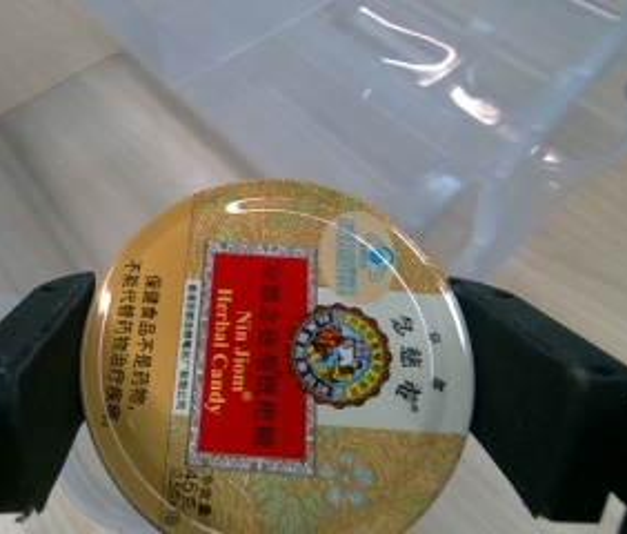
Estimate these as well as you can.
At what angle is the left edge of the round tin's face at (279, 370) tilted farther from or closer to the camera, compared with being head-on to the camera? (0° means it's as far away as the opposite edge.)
6 deg closer
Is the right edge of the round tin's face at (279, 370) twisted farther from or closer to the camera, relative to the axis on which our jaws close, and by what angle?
1 deg closer
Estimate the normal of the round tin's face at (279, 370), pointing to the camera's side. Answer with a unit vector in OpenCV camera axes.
[0.17, -0.31, -0.93]
